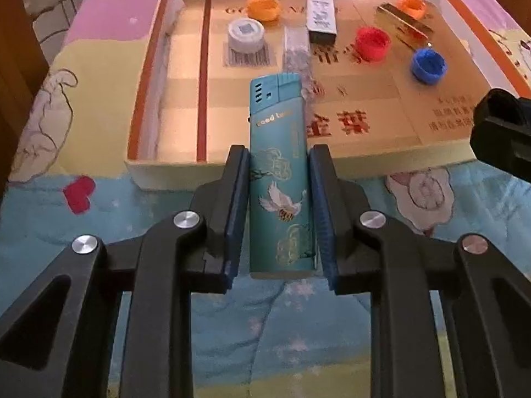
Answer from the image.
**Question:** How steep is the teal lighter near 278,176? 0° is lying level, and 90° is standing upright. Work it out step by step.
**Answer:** Ends: lower 283,278; upper 274,73
Axis, upper to lower (right, down, forward): x=0.02, y=0.96, z=-0.27
Up: x=0.06, y=-0.42, z=-0.91
Result: 9 degrees

